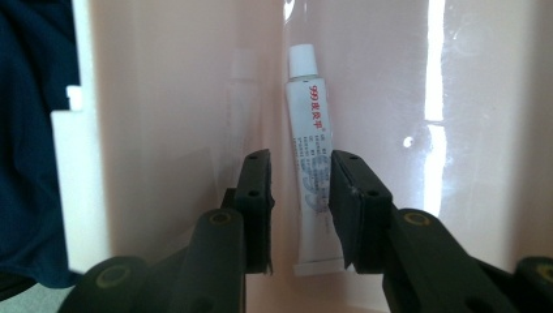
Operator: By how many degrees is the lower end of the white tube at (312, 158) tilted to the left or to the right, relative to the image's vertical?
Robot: 5° right
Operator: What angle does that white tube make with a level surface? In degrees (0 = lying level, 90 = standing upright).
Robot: 2°
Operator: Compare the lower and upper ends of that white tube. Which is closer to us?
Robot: Upper
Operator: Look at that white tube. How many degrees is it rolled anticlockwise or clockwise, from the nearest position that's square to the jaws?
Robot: 6° anticlockwise
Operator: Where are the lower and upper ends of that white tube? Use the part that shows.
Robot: (321, 274) and (302, 44)
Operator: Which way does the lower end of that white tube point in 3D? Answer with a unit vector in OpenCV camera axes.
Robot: (0.10, 0.98, 0.16)
